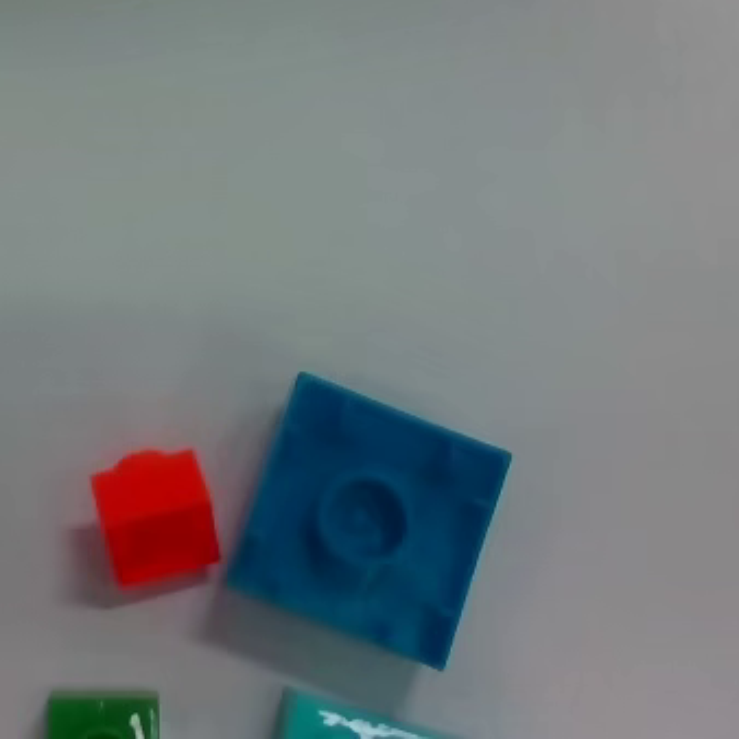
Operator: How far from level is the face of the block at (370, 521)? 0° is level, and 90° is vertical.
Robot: 1°
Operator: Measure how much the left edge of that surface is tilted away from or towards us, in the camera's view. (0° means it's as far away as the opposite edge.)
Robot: towards by 10°
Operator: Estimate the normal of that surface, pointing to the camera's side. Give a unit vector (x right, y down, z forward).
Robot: (0.17, -0.12, -0.98)
